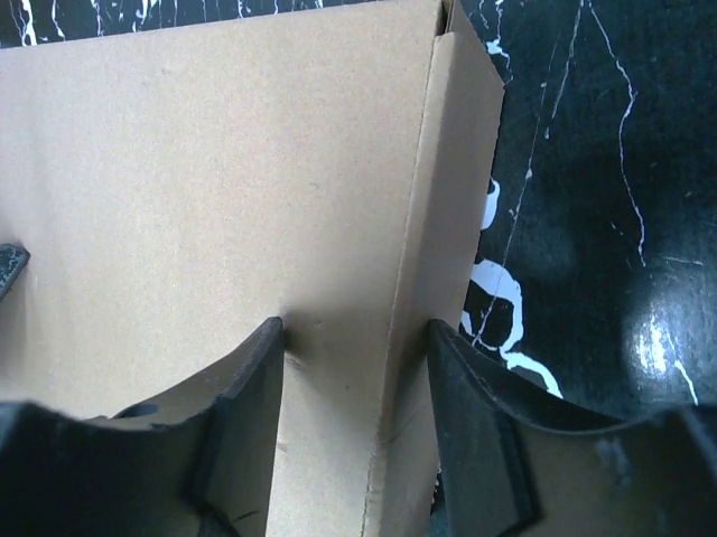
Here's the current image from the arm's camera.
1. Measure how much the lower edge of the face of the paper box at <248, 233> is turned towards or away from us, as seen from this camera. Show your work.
Normal (right, down, forward): x=-0.50, y=0.08, z=-0.86
Result: Away by 1 degree.
